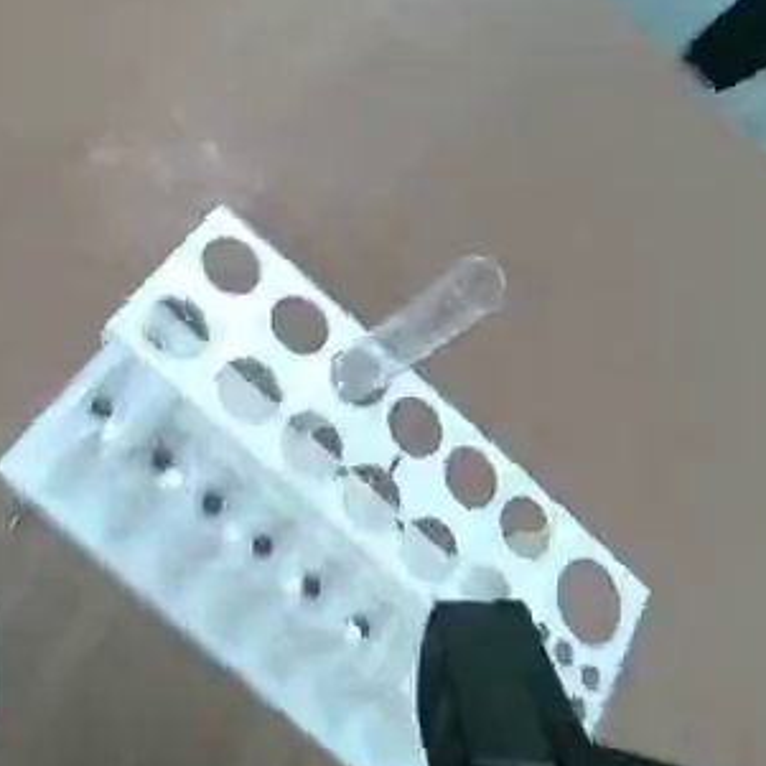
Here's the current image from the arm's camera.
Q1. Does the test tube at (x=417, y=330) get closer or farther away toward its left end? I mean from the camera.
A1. farther away

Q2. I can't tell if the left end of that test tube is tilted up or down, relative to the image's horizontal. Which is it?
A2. down

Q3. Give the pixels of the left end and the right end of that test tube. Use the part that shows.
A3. (x=335, y=391) and (x=500, y=268)

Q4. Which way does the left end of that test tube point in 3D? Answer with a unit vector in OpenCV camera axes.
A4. (-0.45, 0.31, 0.84)

